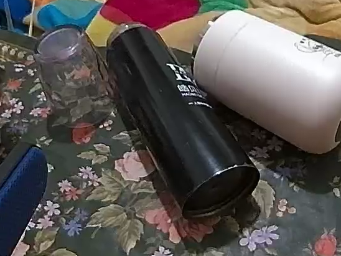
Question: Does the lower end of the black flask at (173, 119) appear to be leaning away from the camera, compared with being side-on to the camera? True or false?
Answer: False

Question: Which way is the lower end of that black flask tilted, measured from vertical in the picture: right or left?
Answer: Right

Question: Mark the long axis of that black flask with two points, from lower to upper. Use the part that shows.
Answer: (228, 210) and (121, 25)

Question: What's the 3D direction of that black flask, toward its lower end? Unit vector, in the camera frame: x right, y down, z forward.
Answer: [0.37, 0.68, -0.63]

